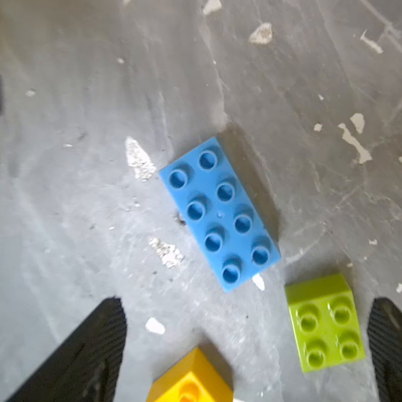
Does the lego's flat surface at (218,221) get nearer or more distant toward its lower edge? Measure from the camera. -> more distant
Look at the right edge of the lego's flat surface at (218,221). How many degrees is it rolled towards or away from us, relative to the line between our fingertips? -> 1° towards us
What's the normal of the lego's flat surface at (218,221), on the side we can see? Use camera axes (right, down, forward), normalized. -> [-0.14, 0.24, -0.96]
